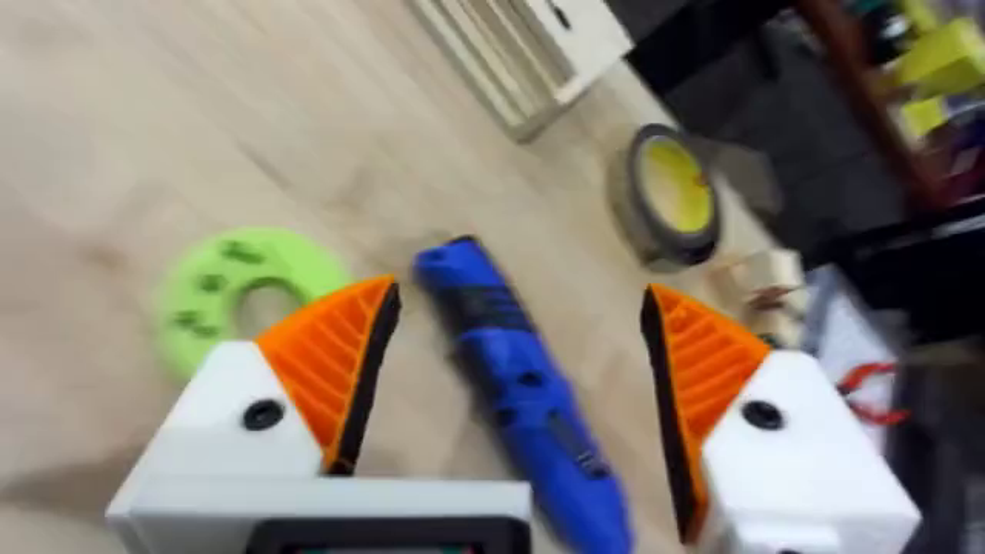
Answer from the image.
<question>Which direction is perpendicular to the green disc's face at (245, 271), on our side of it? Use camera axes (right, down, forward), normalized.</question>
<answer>x=0.51, y=-0.23, z=-0.83</answer>
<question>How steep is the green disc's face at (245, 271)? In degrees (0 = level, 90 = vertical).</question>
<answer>2°</answer>
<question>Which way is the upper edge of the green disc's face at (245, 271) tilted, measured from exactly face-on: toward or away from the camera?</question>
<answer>away</answer>
